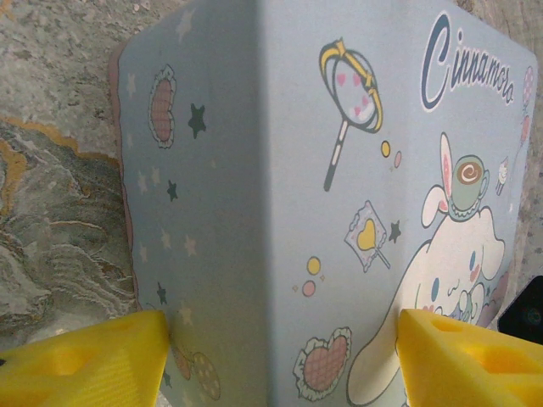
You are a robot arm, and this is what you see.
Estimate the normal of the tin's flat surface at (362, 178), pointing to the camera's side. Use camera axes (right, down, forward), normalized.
(0.65, 0.15, -0.75)
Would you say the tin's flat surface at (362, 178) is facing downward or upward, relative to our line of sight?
down
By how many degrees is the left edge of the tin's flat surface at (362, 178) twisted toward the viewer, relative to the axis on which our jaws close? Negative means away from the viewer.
41
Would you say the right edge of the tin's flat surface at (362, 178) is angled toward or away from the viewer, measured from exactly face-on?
away
